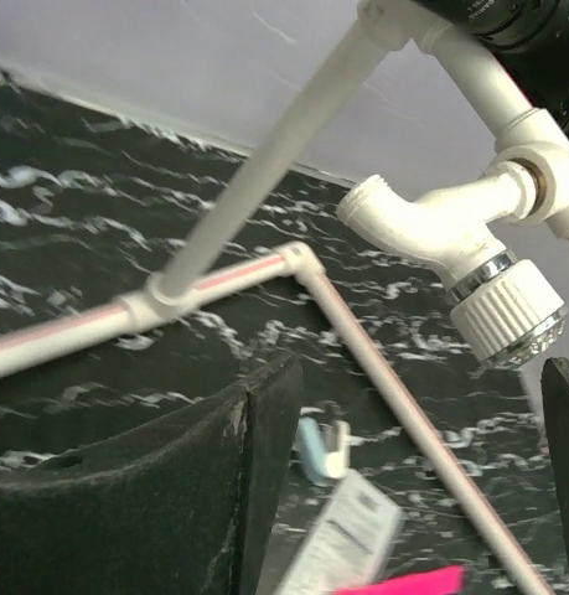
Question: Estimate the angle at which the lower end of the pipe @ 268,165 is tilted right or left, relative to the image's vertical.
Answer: Left by 38 deg.

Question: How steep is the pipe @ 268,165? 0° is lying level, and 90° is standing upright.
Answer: 88 deg.

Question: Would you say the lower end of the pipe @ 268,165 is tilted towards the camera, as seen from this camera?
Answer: No.

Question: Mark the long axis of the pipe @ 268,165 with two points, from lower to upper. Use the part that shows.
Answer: 164,297 and 372,34

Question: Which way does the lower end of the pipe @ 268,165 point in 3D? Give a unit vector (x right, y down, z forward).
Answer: x=-0.49, y=0.48, z=0.73

